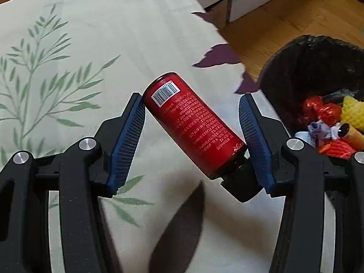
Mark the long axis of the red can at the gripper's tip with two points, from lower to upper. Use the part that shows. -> x=233, y=172 and x=156, y=79
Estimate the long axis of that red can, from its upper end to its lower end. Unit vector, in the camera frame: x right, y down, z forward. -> [0.61, 0.78, -0.15]
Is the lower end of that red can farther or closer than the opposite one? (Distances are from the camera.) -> closer
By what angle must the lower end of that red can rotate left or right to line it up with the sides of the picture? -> turn it left by 40 degrees
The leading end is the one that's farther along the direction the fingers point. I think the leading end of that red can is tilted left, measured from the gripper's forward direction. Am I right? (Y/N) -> Y
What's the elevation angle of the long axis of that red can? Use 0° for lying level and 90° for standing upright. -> 10 degrees
